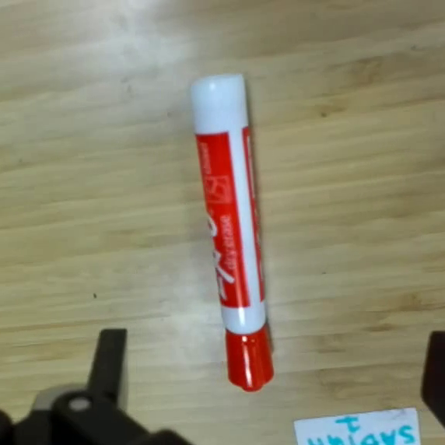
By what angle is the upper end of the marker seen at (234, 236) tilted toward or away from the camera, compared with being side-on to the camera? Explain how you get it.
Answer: Ends: upper (217, 75); lower (250, 391)
Axis, lower to upper (right, down, forward): (-0.11, -0.94, -0.33)
Result: Toward the camera by 22°.
